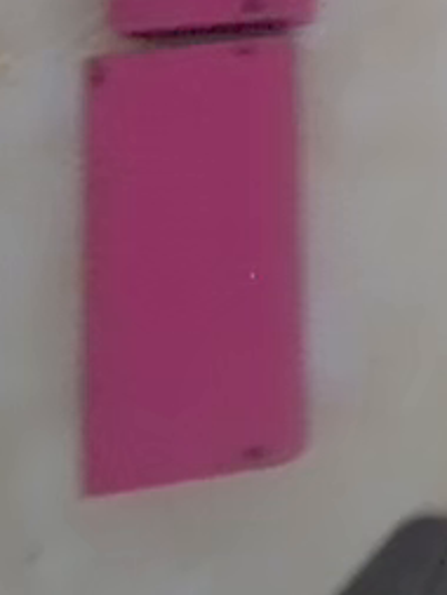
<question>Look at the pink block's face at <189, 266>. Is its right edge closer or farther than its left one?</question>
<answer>Closer</answer>
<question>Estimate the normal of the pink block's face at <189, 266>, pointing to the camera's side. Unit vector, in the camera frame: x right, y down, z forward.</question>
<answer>[-0.25, 0.03, -0.97]</answer>
